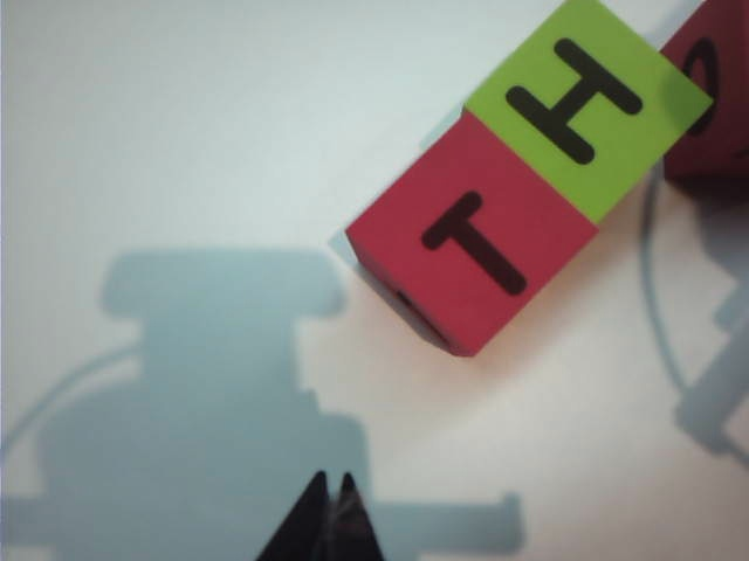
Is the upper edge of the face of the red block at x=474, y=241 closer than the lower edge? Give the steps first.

Normal (right, down, forward): x=-0.04, y=-0.13, z=-0.99
Result: Nope

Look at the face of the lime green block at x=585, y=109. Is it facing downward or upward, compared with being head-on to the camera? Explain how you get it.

Normal (right, down, forward): x=-0.05, y=-0.12, z=-0.99
Result: Up

